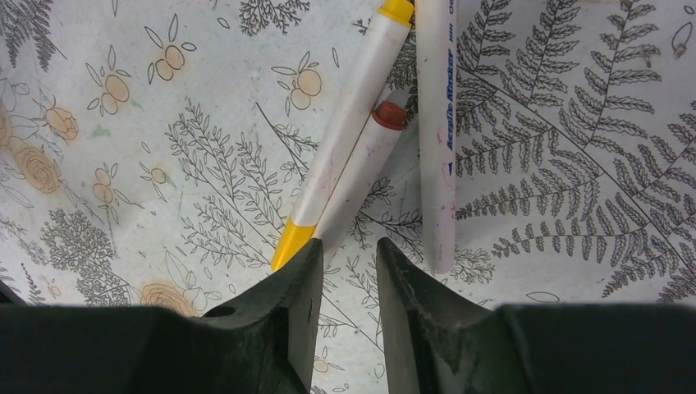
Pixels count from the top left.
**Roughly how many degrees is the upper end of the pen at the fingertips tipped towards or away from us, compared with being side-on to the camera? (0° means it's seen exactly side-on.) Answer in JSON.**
{"direction": "towards", "degrees": 27}

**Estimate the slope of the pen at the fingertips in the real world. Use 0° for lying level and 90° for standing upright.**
2°.

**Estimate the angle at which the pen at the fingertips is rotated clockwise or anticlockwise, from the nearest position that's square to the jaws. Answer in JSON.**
{"direction": "clockwise", "degrees": 25}

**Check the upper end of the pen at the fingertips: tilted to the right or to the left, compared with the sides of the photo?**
Right.

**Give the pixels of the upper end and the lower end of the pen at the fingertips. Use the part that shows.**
(400, 94) and (315, 260)

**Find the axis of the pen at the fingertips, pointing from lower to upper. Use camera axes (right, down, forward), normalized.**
(0.40, -0.78, -0.48)

